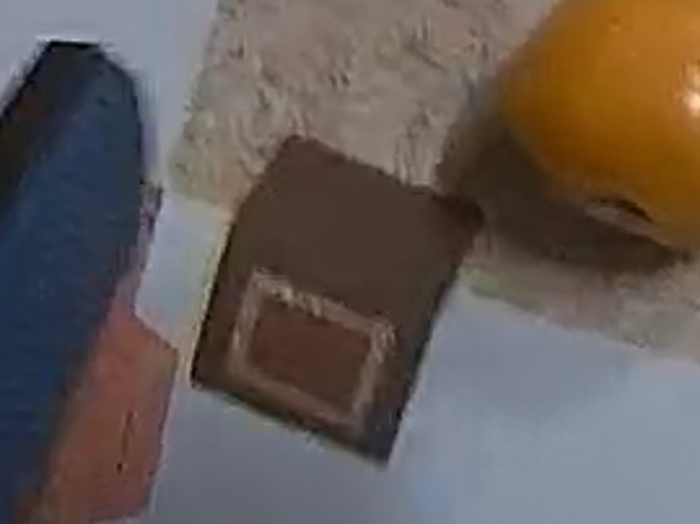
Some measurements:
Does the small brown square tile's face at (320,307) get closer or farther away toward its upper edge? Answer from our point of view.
Closer

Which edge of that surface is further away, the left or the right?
The left edge

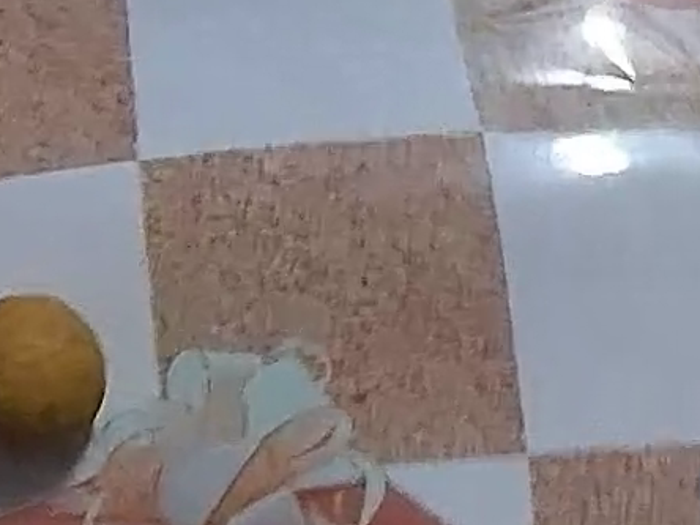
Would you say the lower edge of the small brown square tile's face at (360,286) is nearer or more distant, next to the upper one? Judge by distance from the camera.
Nearer

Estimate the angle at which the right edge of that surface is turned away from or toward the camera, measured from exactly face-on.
Away from the camera by 5°

